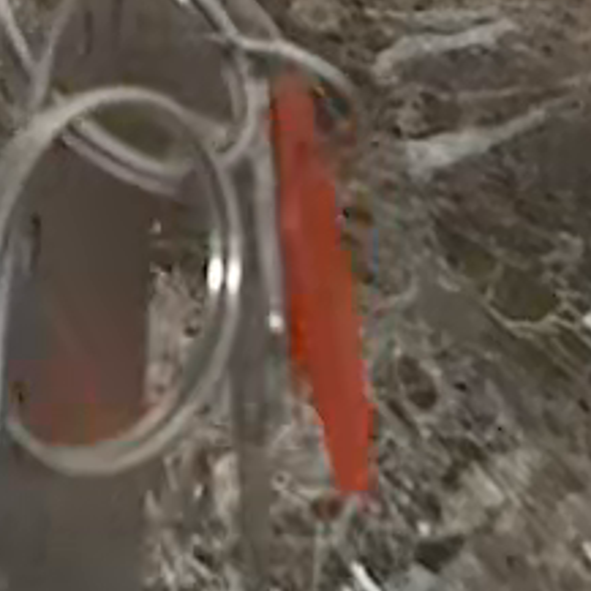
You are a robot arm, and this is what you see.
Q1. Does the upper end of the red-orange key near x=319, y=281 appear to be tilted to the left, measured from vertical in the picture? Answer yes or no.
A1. Yes.

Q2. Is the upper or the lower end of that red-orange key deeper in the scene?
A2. Upper.

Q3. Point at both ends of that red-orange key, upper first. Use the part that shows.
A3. x=286, y=76 and x=353, y=496

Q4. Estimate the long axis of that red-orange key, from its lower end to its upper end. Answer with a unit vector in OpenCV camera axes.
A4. x=-0.14, y=-0.94, z=0.30

